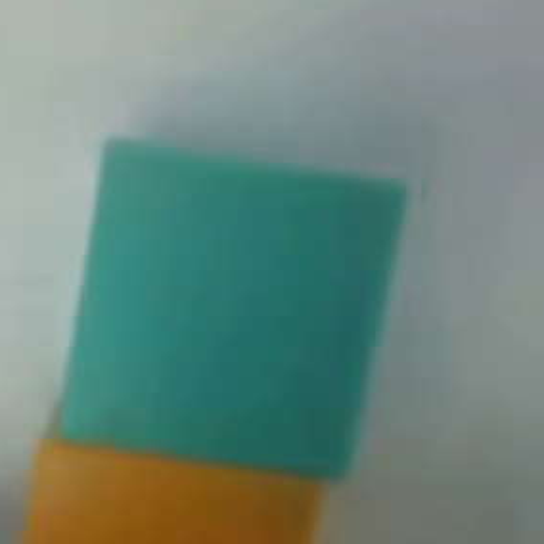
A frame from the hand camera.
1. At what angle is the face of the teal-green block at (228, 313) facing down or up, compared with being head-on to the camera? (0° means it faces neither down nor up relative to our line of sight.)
0°
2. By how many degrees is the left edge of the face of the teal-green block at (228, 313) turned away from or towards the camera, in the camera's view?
6° towards
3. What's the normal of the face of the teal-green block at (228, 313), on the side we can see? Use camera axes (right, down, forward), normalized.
[0.14, -0.04, -0.99]
